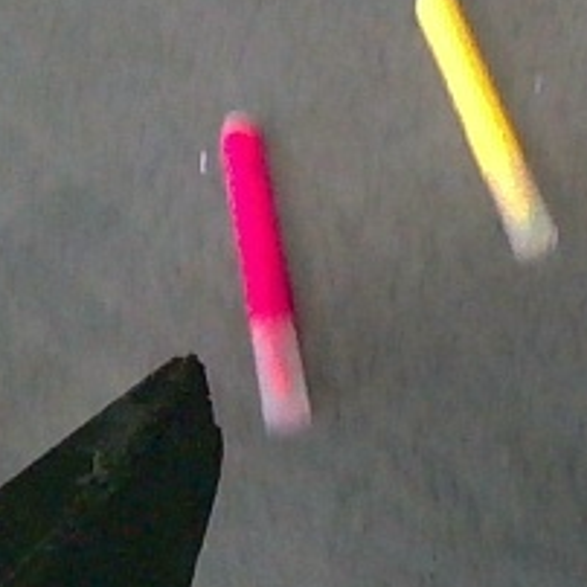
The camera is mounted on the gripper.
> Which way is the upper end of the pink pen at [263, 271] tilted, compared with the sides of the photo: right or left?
Left.
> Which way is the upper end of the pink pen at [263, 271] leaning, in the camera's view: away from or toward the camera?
Away.
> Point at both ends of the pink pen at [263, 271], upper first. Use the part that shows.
[237, 113] and [289, 432]
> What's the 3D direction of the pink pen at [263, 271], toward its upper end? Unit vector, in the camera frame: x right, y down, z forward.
x=-0.16, y=-0.82, z=0.56
